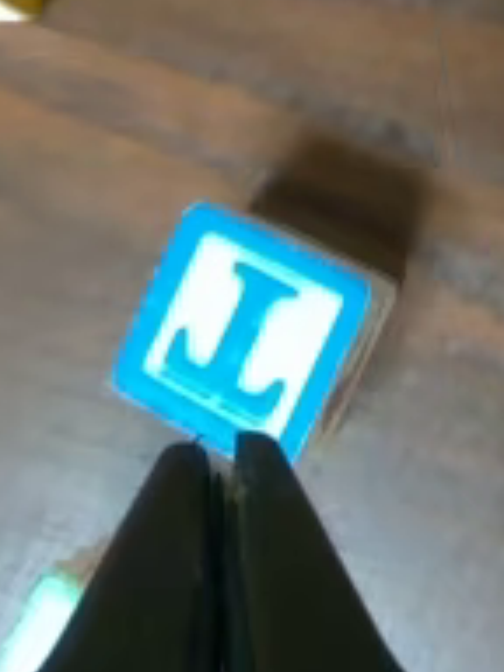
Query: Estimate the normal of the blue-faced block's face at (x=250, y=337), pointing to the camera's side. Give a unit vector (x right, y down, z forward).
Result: x=-0.25, y=0.05, z=-0.97
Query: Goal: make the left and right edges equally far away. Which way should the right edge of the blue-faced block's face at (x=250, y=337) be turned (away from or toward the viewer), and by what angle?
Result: turn it away from the viewer by 14 degrees
